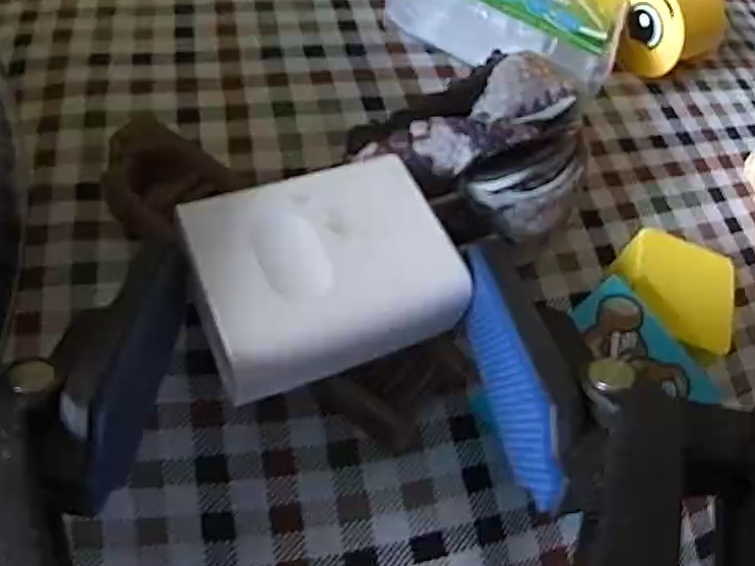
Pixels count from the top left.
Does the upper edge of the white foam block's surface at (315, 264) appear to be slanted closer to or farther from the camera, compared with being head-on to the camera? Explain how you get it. Normal (right, down, forward): x=0.15, y=-0.42, z=-0.89
Result: farther from the camera
